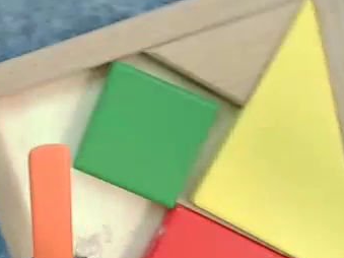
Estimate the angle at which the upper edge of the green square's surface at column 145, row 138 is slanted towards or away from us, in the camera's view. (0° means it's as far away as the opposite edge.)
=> 5 degrees towards
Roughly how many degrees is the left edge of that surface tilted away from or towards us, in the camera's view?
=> 5 degrees towards
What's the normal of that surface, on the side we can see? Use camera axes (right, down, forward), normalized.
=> [0.14, 0.06, -0.99]
